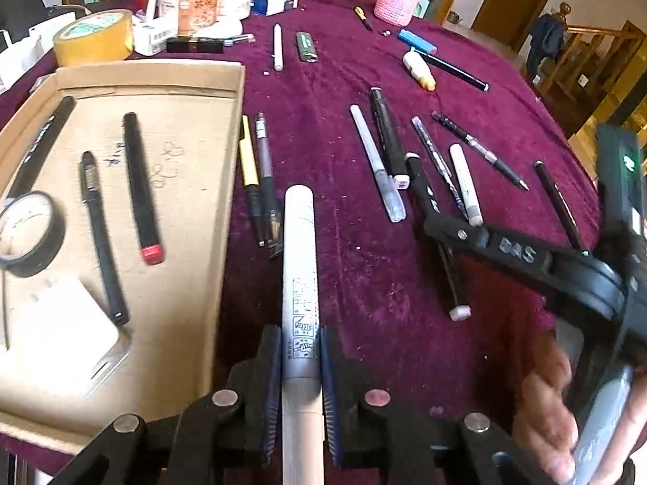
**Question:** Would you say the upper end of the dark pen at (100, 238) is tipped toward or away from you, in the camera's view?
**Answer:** Away

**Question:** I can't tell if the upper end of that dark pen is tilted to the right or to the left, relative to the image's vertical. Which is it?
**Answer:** Left

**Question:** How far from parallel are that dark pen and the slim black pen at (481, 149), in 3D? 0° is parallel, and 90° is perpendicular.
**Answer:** 17°

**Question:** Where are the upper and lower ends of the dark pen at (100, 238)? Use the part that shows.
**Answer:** (86, 151) and (124, 324)

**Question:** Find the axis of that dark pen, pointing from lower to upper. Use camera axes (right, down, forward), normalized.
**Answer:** x=-0.51, y=-0.80, z=0.32

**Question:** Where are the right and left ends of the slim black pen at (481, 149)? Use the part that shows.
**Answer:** (527, 190) and (432, 112)

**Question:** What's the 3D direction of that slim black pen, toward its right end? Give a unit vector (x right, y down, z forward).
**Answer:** x=0.74, y=0.64, z=-0.20

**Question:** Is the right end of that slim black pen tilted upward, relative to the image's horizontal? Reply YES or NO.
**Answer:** NO

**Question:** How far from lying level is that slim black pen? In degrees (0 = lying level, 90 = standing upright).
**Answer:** 0°

